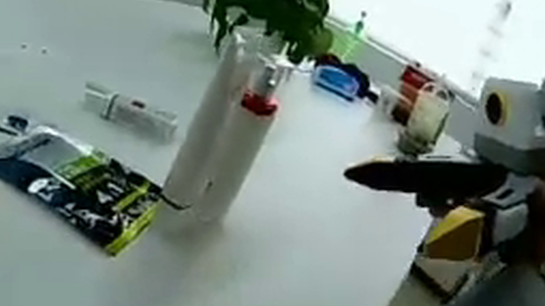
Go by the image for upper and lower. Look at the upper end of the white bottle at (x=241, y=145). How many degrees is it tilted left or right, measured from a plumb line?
3 degrees left
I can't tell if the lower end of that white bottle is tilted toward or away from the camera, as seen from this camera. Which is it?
Away
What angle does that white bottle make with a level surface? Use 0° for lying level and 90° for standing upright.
86 degrees
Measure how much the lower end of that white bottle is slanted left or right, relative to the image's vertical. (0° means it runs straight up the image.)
22 degrees left
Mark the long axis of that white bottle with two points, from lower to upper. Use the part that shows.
(x=207, y=224) and (x=271, y=65)
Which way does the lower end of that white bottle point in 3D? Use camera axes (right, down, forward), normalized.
(-0.39, 0.87, 0.29)
